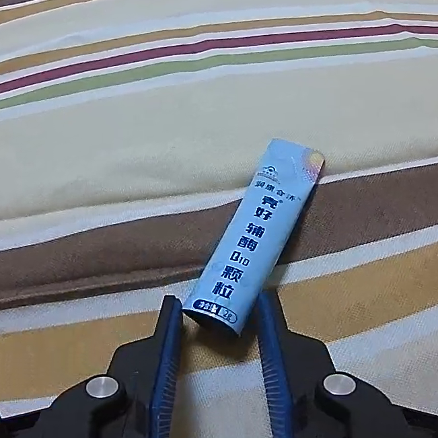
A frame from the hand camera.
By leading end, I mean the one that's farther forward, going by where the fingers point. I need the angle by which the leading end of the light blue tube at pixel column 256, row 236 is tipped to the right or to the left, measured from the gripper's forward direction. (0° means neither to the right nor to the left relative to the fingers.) 28° to the right
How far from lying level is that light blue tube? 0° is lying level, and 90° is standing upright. 4°
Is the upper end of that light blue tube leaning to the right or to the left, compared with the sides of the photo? To the right
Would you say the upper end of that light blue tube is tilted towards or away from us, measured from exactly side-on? Away from us
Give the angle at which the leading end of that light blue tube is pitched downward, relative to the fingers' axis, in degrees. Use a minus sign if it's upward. -33
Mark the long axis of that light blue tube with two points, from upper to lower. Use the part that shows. column 301, row 143 and column 210, row 327
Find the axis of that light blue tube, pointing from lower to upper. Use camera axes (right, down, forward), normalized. (0.41, -0.69, 0.59)
